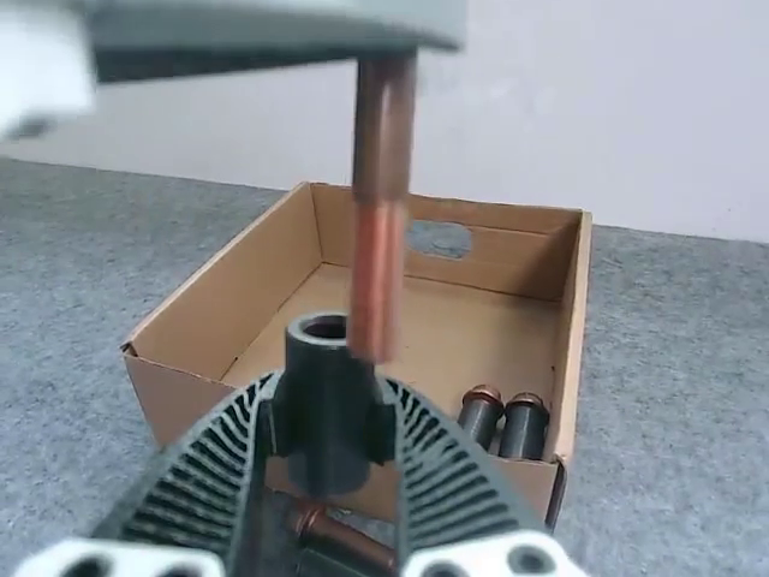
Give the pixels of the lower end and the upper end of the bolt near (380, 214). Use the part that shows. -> (371, 363) and (389, 51)
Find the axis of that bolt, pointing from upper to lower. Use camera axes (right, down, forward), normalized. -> [-0.06, 0.96, 0.26]
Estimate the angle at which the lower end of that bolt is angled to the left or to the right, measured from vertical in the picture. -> 3 degrees left
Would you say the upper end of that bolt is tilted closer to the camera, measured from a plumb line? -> No
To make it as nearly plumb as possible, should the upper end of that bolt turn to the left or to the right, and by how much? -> Turn it 7 degrees left
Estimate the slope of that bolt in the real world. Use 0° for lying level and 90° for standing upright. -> 70 degrees
